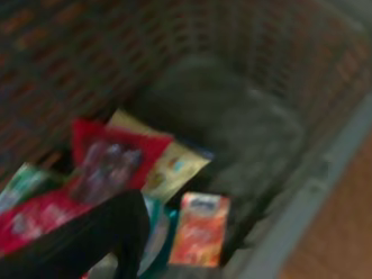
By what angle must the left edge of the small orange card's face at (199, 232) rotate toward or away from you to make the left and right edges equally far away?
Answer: turn it toward me by 4°
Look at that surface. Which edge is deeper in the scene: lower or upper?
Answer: the upper edge
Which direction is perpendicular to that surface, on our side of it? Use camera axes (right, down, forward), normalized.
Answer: [-0.09, -0.36, -0.93]
